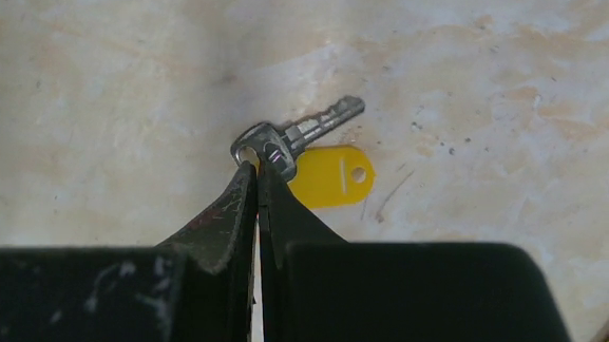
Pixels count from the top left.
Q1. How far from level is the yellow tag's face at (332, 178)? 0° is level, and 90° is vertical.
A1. 3°

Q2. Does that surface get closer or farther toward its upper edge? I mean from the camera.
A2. Closer

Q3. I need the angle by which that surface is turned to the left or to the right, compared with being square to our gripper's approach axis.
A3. 9° right

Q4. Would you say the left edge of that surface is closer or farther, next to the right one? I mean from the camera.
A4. Closer

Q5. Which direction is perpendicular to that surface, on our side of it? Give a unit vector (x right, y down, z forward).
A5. [0.21, 0.38, -0.90]

